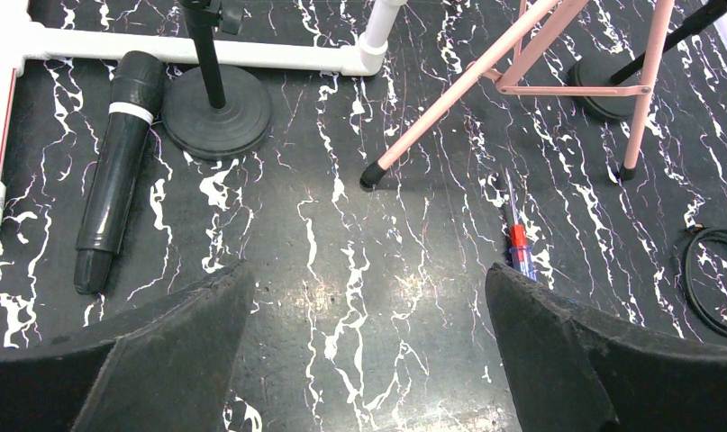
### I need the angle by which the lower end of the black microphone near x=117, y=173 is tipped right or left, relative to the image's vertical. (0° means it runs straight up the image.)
left by 14 degrees

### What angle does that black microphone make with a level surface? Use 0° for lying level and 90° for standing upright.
4 degrees

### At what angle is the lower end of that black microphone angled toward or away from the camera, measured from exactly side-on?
toward by 18 degrees

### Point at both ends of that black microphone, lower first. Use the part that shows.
x=86, y=294 and x=147, y=54

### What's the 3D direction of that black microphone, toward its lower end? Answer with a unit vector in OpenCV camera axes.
(-0.06, 0.96, -0.28)

